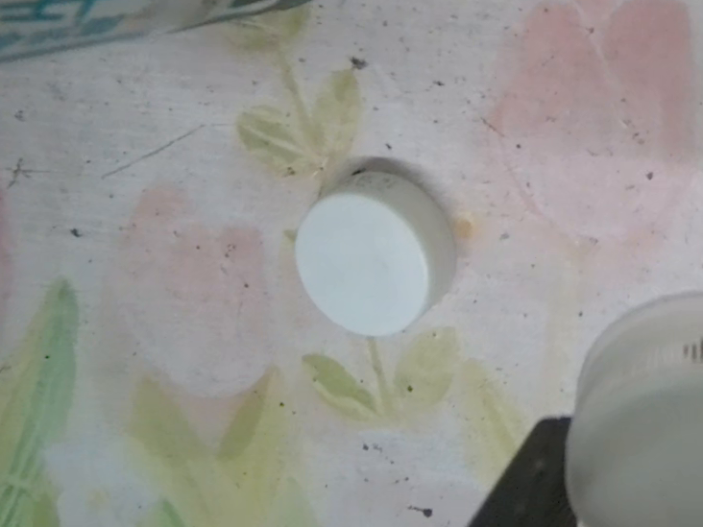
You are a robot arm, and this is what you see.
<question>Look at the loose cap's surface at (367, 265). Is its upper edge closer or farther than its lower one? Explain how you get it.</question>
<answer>Normal (right, down, forward): [-0.57, 0.42, -0.71]
Result: Closer</answer>
